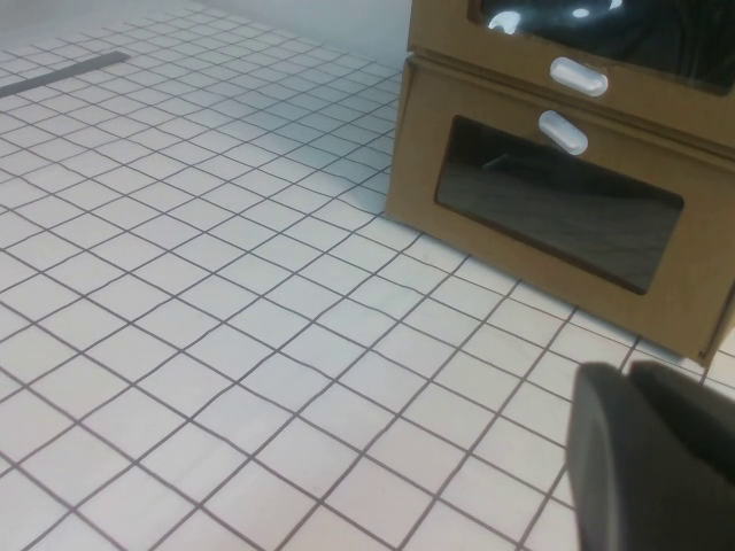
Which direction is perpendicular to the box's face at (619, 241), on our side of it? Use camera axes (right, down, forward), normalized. x=-0.66, y=0.34, z=-0.67
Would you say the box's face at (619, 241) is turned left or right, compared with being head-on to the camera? left
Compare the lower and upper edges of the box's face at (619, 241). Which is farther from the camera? the lower edge
